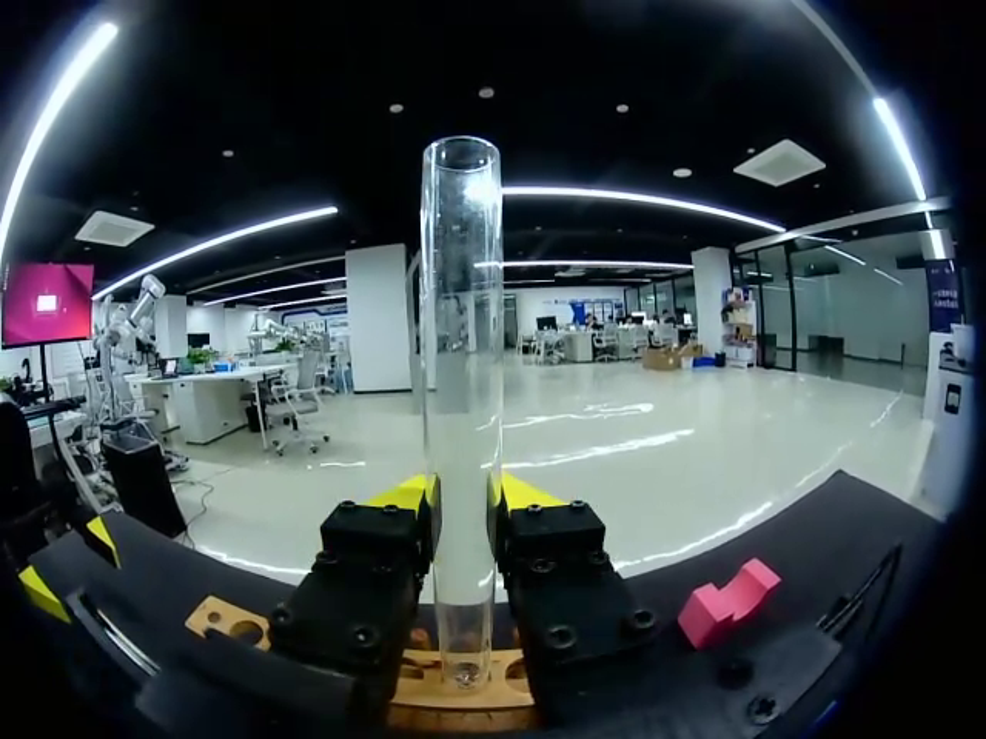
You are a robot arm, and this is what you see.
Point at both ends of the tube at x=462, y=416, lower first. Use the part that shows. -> x=466, y=689 and x=465, y=137
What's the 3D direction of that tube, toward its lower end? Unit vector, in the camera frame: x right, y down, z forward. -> x=-0.01, y=1.00, z=0.07
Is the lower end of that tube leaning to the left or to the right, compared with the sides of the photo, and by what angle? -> 0°
